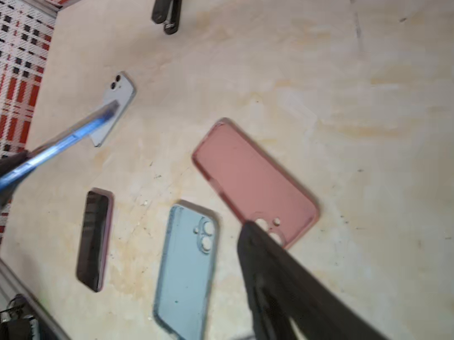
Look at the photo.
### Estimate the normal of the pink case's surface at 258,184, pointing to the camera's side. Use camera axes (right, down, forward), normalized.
[-0.45, -0.09, -0.89]

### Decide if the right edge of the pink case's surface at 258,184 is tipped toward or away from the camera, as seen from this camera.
toward

